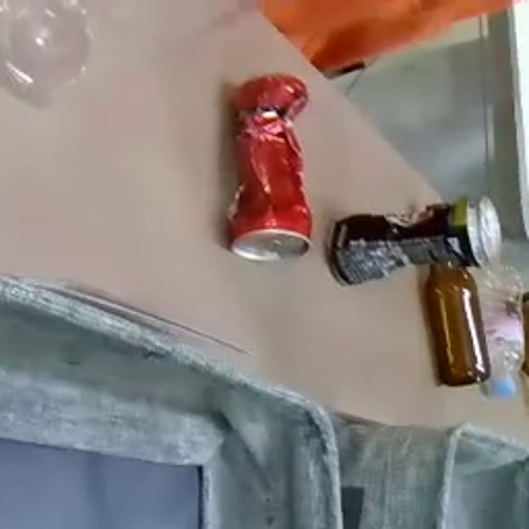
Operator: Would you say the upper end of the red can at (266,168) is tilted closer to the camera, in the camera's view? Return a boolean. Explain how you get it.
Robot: Ends: upper (260,76); lower (275,259)
Axis, lower to upper (right, down, forward): [-0.11, -0.95, 0.31]
Result: false
